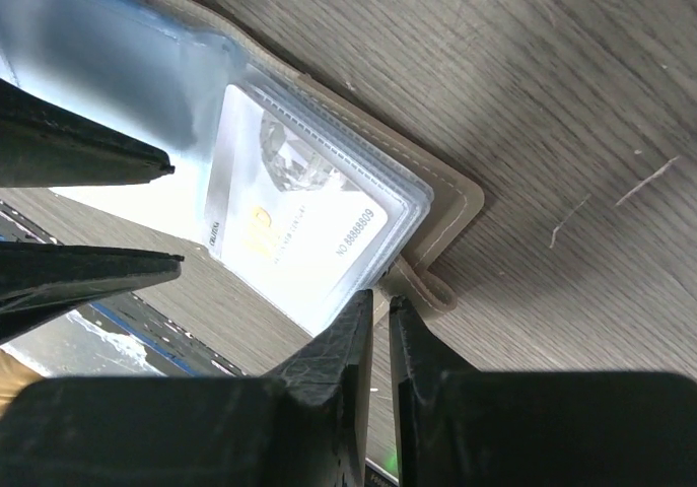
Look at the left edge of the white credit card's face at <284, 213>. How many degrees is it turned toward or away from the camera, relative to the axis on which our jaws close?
Away from the camera by 27 degrees
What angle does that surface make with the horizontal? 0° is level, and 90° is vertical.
5 degrees
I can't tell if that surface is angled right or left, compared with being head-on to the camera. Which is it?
Left
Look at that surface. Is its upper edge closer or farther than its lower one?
Closer
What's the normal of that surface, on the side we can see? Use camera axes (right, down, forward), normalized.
(-0.51, 0.60, -0.61)
